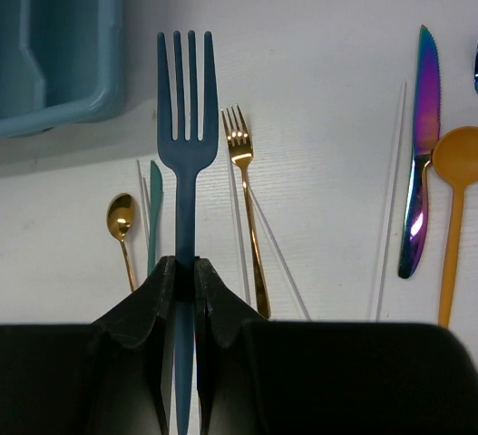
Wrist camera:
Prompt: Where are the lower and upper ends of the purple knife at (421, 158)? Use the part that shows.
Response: (409, 279) and (434, 23)

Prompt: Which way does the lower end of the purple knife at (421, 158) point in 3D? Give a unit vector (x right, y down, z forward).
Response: (-0.12, 0.99, -0.06)

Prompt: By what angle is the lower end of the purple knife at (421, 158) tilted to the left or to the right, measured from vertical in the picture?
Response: to the left by 6°

